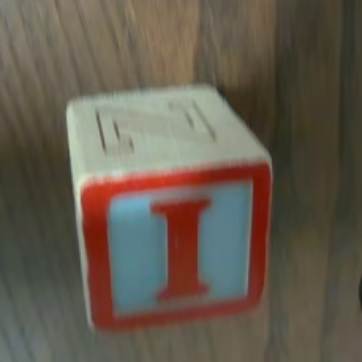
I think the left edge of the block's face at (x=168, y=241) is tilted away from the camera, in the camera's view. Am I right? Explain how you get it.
Normal (right, down, forward): (0.24, 0.49, -0.84)
Result: nope
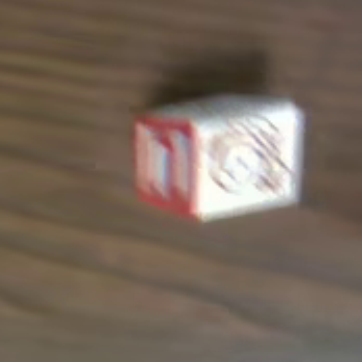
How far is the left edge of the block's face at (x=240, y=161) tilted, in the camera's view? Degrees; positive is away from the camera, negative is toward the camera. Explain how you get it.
Normal (right, down, forward): (0.57, 0.19, -0.80)
Result: -38
